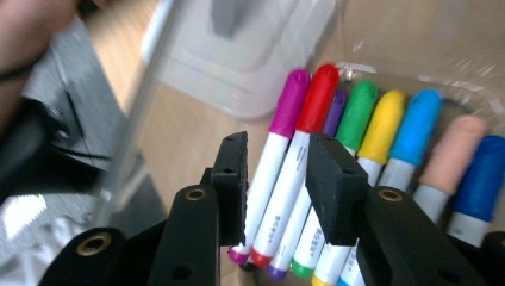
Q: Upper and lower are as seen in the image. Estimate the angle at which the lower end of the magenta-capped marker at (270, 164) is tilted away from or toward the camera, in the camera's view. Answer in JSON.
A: {"direction": "away", "degrees": 5}
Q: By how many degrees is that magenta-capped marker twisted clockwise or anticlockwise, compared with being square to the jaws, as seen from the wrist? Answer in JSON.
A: {"direction": "clockwise", "degrees": 17}
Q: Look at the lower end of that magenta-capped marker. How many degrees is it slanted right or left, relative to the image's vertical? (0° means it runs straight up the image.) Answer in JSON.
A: {"direction": "left", "degrees": 17}
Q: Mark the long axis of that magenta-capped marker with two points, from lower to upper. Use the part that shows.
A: (239, 263) and (299, 68)
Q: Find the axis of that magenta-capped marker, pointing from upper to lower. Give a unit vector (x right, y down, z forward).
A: [-0.29, 0.96, 0.02]
